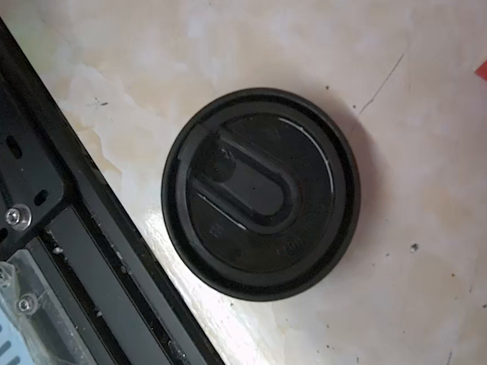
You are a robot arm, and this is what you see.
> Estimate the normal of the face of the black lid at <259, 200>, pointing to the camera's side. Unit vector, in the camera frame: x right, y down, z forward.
(-0.13, 0.06, -0.99)
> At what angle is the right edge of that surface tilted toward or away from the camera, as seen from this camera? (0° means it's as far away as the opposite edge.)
Toward the camera by 5 degrees
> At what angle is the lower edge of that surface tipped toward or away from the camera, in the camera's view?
Away from the camera by 6 degrees
